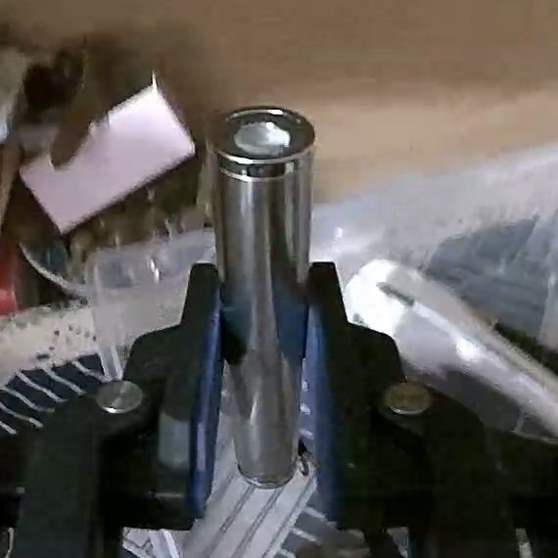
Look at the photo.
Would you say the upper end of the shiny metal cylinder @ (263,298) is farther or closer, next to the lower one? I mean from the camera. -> closer
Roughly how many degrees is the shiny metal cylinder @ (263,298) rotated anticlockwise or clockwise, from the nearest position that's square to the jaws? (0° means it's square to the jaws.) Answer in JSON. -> {"direction": "anticlockwise", "degrees": 1}
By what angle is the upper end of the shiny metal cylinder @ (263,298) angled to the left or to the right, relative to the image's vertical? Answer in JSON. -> {"direction": "left", "degrees": 1}
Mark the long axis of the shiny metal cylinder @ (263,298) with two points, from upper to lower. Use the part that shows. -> (261,108) and (266,486)
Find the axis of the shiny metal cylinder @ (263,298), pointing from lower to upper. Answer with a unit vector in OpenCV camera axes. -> (0.00, -0.80, -0.60)
